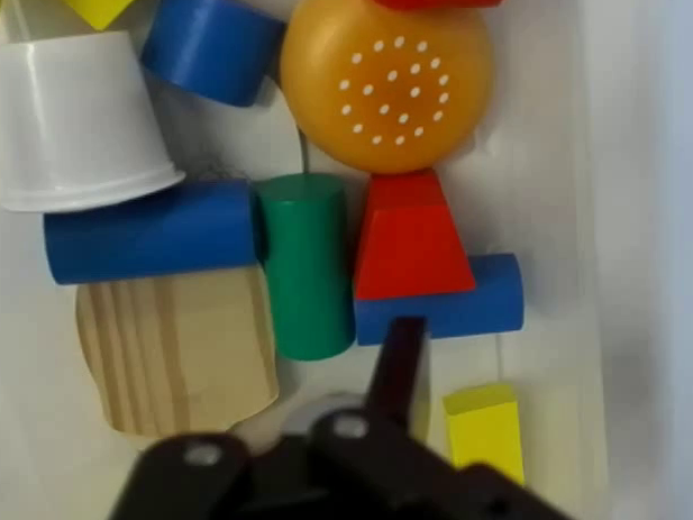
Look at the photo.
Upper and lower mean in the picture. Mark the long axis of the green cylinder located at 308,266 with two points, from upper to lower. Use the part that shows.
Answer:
299,174 and 317,359
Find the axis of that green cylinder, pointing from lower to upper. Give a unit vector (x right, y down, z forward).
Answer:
[-0.07, -0.92, -0.39]
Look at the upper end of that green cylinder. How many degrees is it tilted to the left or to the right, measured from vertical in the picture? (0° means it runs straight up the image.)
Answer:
left by 6 deg
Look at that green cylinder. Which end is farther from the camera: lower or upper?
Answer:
lower
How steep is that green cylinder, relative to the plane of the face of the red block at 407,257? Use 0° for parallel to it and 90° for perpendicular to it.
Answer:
2 deg
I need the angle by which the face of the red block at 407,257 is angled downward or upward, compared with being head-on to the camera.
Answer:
down by 21 deg
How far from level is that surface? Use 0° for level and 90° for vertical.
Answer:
4 deg
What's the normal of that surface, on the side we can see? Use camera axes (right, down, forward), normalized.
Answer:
[0.04, 0.36, -0.93]
